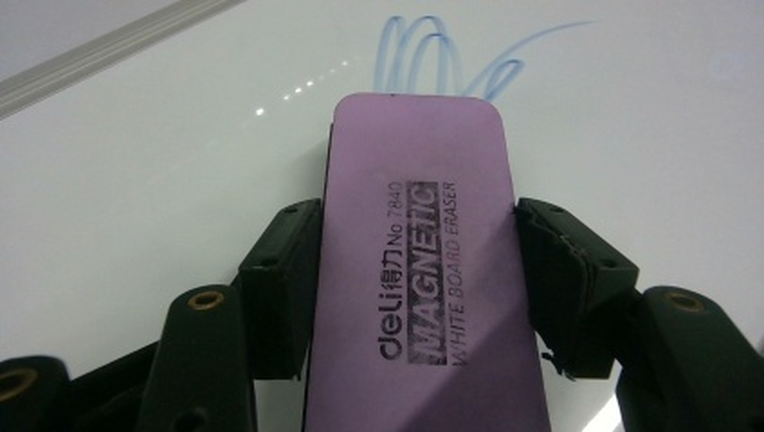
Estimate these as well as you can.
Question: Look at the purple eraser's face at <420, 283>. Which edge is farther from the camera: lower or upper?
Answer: upper

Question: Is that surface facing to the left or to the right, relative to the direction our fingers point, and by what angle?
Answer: right by 2°

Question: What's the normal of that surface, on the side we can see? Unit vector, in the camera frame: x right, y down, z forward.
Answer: x=0.03, y=-0.44, z=-0.90

